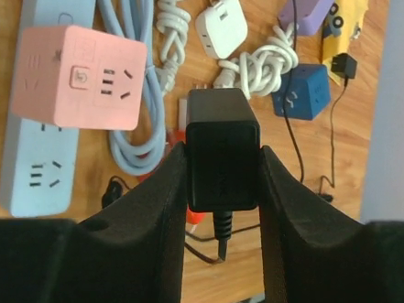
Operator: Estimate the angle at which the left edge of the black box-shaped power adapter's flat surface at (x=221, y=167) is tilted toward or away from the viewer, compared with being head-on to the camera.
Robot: 5 degrees toward
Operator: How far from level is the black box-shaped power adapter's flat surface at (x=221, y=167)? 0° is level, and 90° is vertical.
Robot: 46 degrees
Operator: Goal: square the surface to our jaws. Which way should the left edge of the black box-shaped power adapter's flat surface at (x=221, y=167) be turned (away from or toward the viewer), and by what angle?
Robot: Turn it 6 degrees away from the viewer
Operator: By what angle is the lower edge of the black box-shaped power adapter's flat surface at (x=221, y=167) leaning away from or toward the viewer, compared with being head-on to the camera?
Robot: 25 degrees away
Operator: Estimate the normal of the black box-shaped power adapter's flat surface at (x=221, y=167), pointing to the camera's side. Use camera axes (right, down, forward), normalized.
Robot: x=0.04, y=0.39, z=-0.92
